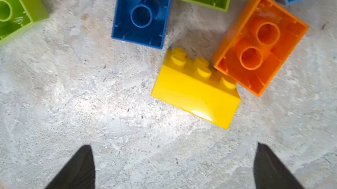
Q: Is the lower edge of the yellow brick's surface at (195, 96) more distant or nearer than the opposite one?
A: more distant
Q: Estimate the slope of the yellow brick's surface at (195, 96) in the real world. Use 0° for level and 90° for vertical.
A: 2°
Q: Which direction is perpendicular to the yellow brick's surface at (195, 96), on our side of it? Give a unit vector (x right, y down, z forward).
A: x=-0.10, y=0.45, z=-0.89
